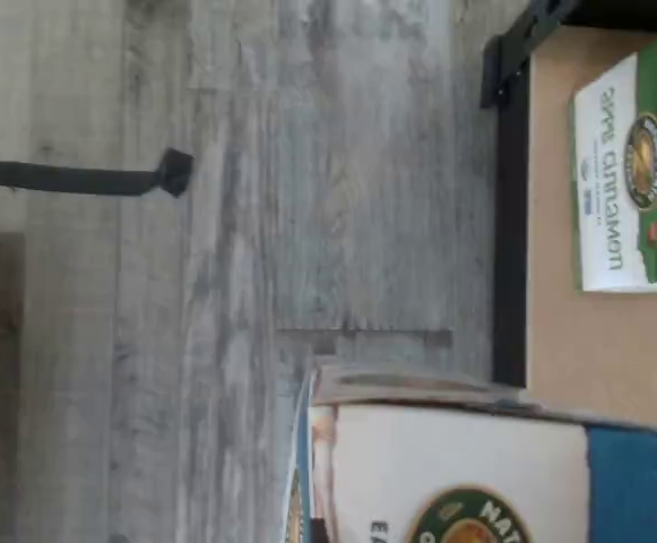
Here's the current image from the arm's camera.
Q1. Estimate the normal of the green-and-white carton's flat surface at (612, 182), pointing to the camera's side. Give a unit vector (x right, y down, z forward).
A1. x=-0.99, y=0.02, z=-0.11

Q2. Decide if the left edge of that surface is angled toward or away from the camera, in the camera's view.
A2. away

